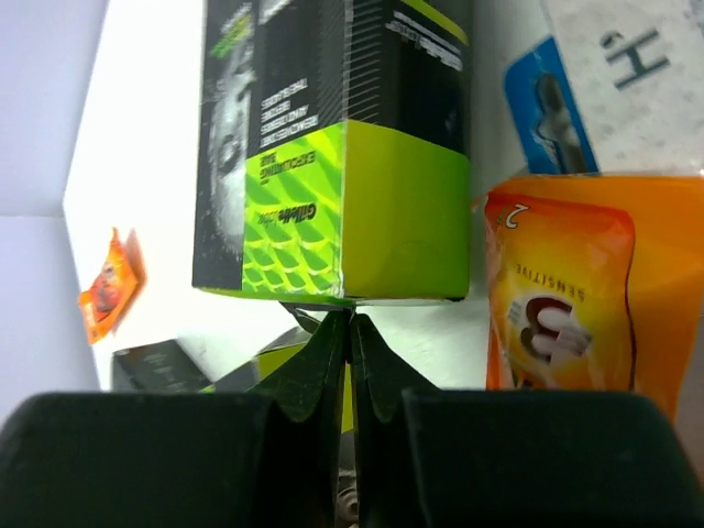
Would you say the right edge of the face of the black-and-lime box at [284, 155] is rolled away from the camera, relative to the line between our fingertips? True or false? false
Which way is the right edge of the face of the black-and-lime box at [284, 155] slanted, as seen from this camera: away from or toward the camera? toward
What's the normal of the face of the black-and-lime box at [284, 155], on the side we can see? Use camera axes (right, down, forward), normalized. (-0.72, -0.07, -0.69)
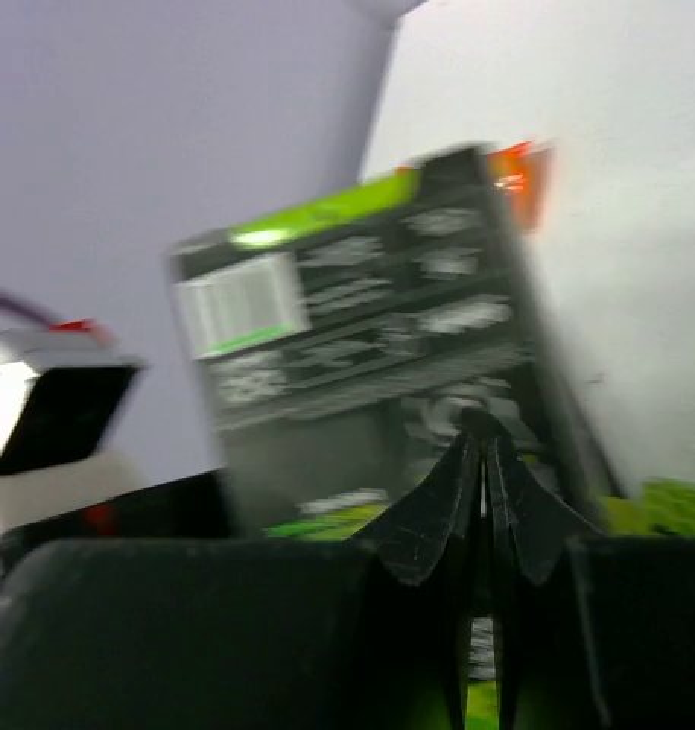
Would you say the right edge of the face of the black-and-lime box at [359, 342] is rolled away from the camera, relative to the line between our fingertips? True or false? false
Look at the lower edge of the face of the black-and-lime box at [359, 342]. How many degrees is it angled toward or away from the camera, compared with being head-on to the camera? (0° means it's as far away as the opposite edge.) toward by 3°
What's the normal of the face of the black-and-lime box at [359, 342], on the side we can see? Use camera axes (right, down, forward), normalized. (-0.39, -0.01, -0.92)
